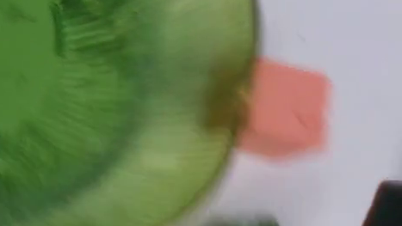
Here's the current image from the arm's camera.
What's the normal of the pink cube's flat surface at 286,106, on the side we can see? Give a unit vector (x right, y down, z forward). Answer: (0.52, -0.19, -0.84)
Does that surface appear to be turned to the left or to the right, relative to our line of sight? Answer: To the right.
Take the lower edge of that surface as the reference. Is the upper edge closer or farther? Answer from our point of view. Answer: Farther.
